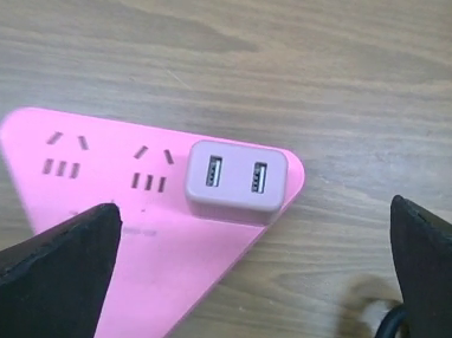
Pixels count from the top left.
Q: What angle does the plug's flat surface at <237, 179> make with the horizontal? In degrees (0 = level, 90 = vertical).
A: 5°.
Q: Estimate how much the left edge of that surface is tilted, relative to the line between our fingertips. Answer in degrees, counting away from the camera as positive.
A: -5
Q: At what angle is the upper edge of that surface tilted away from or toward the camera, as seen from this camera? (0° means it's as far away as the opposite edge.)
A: 7° away.
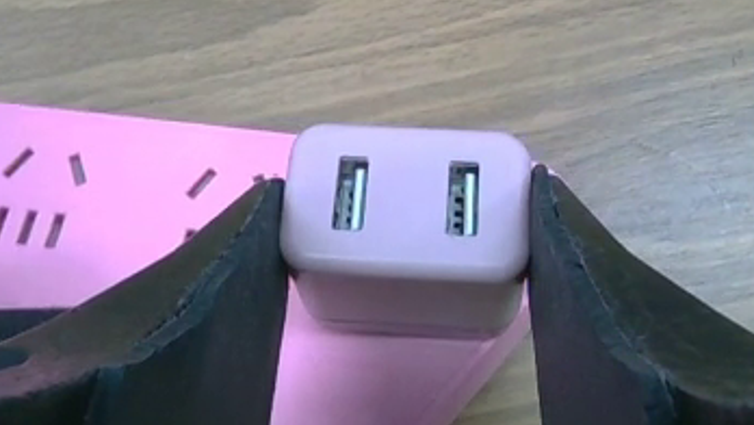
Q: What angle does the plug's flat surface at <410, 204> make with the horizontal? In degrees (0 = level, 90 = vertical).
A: 7°.
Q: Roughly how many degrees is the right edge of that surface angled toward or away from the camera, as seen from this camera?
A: 1° toward.
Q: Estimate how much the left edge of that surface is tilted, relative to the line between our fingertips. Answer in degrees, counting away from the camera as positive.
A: -2
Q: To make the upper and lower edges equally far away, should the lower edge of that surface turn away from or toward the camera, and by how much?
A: Turn it 15° away from the camera.
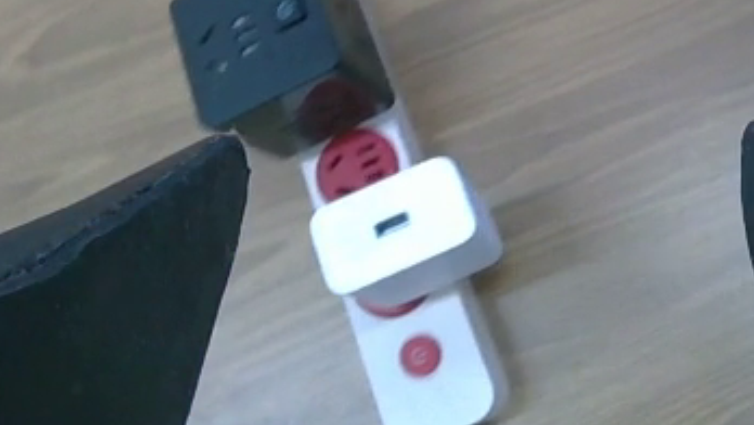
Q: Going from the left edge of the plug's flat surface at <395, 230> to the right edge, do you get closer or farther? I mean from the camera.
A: Closer.
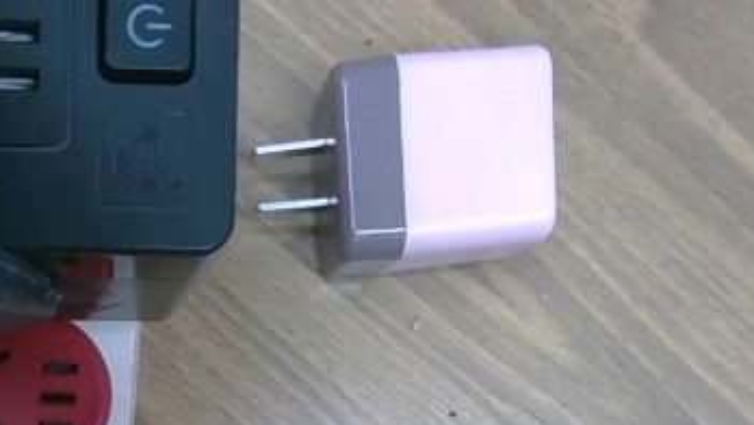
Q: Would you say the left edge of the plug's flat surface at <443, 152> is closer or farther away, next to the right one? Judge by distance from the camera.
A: Closer.
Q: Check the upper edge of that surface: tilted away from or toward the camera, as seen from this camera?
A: Away.
